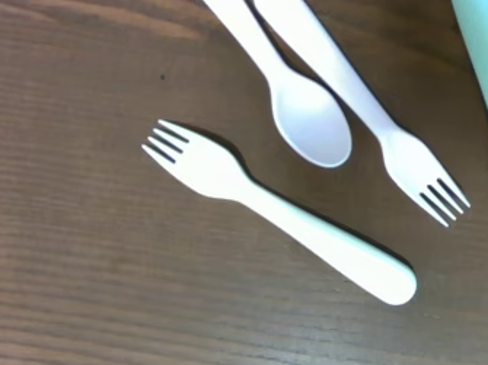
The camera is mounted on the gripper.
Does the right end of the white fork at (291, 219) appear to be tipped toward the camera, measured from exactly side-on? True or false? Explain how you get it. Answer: Ends: right (413, 295); left (150, 133)
Axis, left to right (right, down, forward): [0.81, 0.51, -0.27]
Result: True
